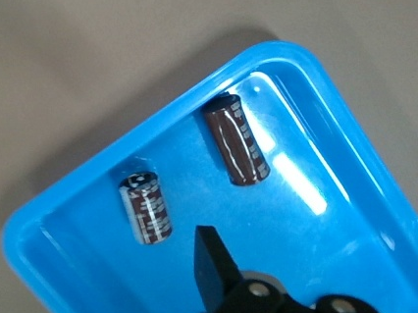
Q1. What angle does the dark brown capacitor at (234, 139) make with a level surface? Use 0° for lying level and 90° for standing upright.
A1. 2 degrees

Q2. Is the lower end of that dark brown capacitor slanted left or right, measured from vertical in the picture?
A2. right

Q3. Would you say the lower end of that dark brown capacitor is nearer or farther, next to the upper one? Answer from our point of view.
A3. farther

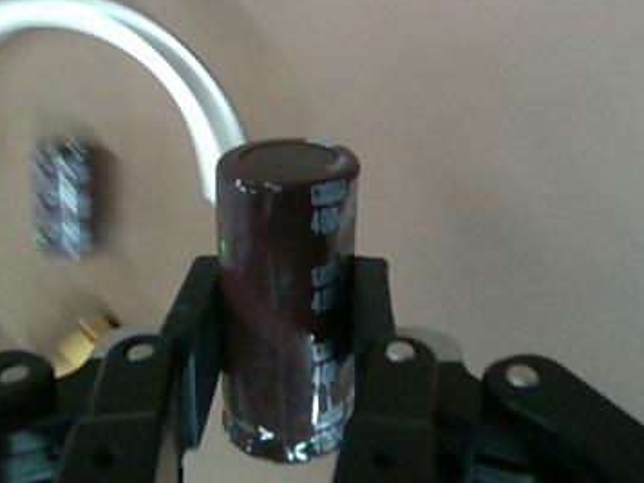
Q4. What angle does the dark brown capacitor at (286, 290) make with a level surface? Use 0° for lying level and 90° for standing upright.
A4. 4 degrees

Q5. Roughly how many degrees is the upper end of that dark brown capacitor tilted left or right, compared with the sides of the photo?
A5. 0 degrees

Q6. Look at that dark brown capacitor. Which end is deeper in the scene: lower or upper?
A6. lower

